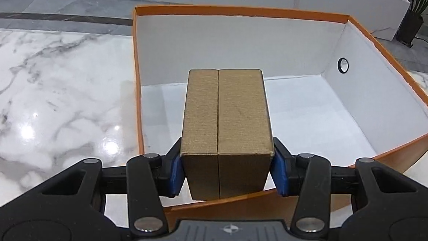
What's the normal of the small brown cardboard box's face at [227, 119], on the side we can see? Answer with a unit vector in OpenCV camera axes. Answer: [-0.04, -0.58, -0.82]
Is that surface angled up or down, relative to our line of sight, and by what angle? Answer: Up by 35 degrees.
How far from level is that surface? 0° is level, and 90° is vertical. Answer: 12 degrees.
